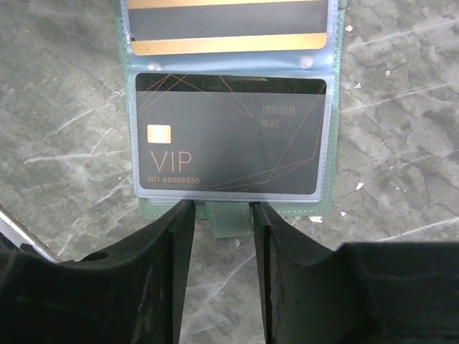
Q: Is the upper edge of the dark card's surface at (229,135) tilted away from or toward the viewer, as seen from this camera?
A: toward the viewer
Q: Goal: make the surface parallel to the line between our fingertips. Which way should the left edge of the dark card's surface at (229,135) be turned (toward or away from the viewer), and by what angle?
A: turn it 1° toward the viewer
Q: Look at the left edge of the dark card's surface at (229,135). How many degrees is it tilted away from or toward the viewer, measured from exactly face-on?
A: 3° away from the viewer
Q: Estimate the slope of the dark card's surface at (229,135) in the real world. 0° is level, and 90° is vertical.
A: 1°
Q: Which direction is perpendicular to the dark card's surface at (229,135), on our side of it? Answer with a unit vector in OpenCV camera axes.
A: [-0.04, 0.28, -0.96]
